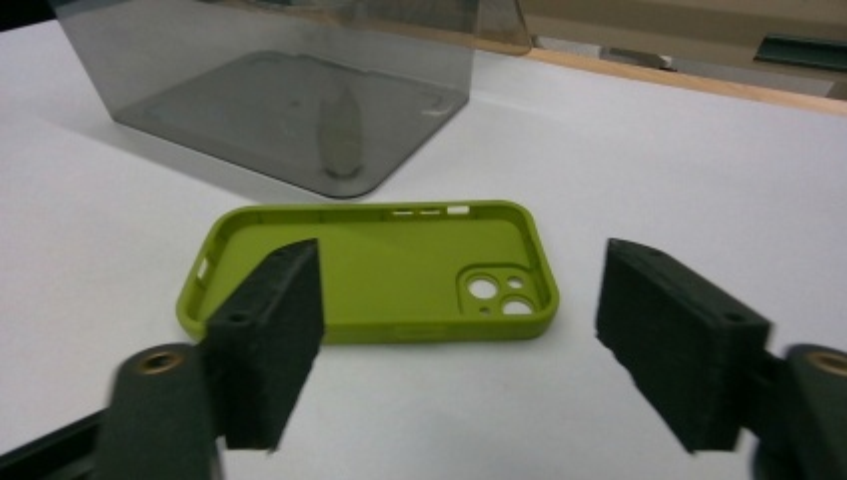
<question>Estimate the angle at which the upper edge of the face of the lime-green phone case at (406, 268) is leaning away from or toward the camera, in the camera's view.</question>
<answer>Away from the camera by 43°</answer>
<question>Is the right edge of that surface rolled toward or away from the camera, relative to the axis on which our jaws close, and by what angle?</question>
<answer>Toward the camera by 1°</answer>
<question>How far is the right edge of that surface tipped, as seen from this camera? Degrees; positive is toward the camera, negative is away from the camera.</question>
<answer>2</answer>
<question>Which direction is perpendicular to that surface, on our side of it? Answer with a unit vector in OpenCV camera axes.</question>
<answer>x=0.00, y=-0.73, z=-0.69</answer>
